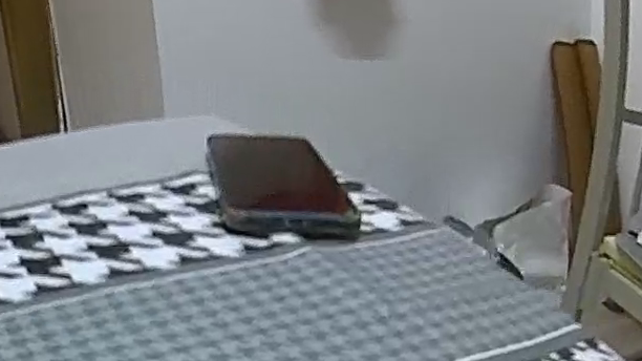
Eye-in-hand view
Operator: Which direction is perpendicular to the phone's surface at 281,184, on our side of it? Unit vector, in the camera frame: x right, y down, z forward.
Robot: x=0.08, y=-0.94, z=-0.32
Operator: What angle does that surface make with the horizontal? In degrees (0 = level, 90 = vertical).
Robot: 1 degree.
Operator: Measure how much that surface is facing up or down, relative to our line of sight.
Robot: 70 degrees up.
